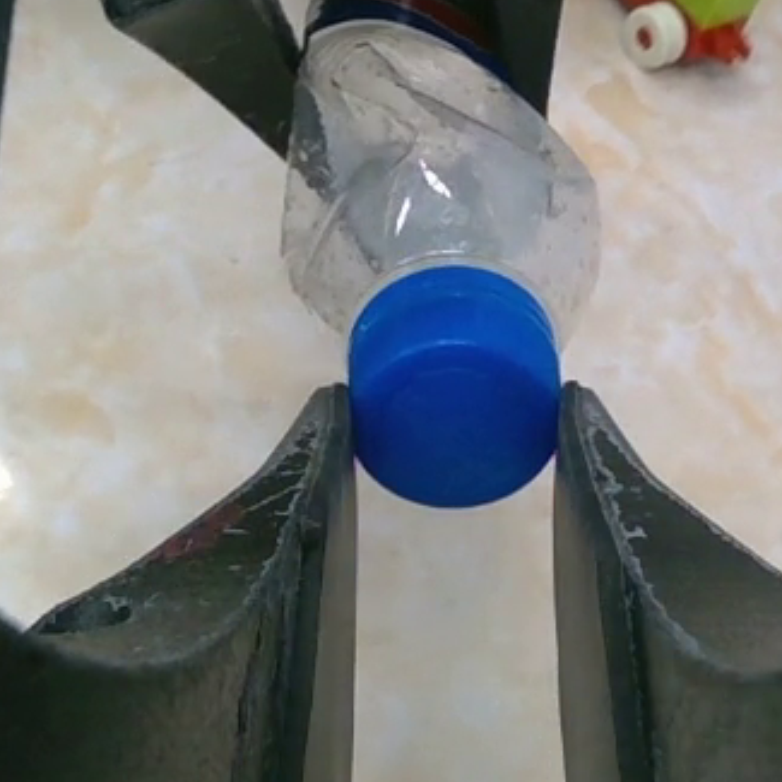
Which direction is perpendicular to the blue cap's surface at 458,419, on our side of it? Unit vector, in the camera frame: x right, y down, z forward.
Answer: (-0.04, 0.50, -0.86)
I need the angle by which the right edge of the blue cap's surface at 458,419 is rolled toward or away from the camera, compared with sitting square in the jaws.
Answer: away by 2 degrees
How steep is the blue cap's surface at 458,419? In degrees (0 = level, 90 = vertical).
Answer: 62 degrees
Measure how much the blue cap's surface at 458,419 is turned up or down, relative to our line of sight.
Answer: down by 32 degrees
